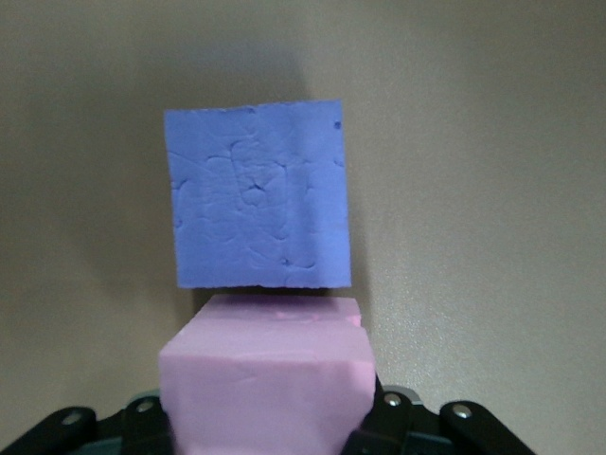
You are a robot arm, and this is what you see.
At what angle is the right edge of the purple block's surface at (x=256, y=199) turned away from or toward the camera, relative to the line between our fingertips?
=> 0 degrees
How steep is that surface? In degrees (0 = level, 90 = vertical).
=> 2 degrees
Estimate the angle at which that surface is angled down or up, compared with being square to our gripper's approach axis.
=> up by 3 degrees
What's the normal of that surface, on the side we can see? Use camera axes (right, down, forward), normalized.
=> [0.00, 0.05, -1.00]
